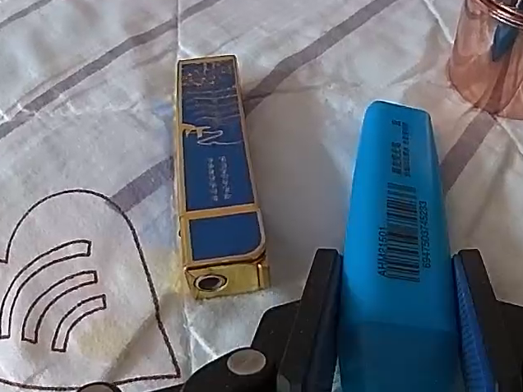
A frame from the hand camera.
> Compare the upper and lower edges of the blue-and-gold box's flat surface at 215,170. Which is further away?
The upper edge.
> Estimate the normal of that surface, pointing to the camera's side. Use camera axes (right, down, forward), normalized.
x=-0.07, y=-0.63, z=-0.77
